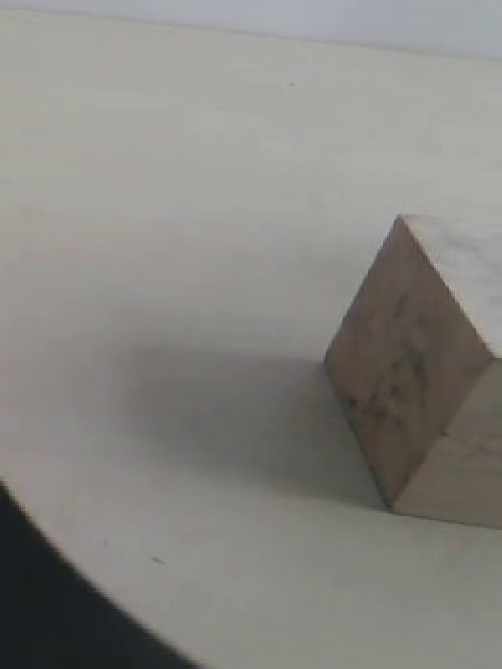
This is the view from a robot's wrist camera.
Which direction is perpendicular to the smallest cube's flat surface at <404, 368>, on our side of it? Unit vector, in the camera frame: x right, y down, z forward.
x=-0.93, y=-0.07, z=-0.36
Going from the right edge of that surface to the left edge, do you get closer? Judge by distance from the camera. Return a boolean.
false
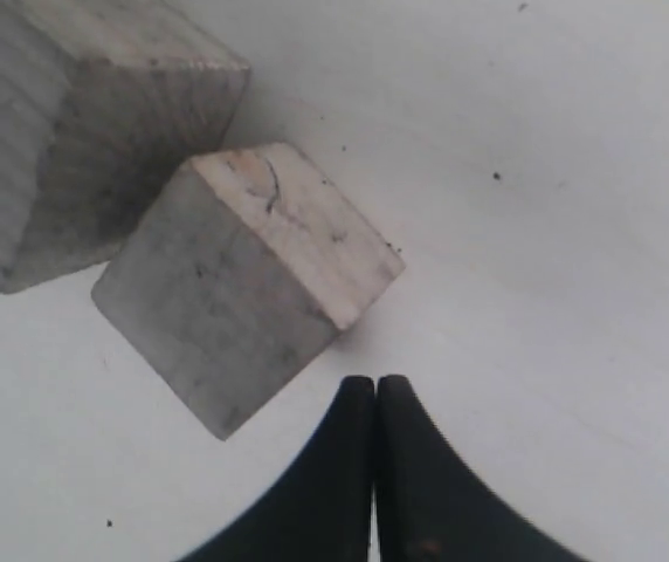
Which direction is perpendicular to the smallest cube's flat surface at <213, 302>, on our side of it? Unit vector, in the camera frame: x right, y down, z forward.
x=-0.38, y=0.31, z=-0.87
